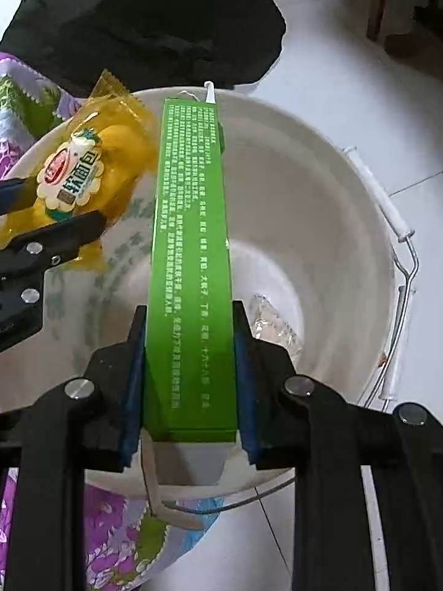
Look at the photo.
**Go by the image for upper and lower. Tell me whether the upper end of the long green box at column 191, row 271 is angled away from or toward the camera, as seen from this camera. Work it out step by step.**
Ends: upper column 193, row 97; lower column 189, row 443
Axis, lower to upper (right, down, forward): x=-0.03, y=-0.89, z=0.45
Result: away

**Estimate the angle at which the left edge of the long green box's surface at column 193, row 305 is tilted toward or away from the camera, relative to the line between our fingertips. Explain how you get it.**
Normal (right, down, forward): x=0.10, y=-0.45, z=-0.89
Line between the fingertips: x=1.00, y=0.00, z=0.09
Result: 1° toward

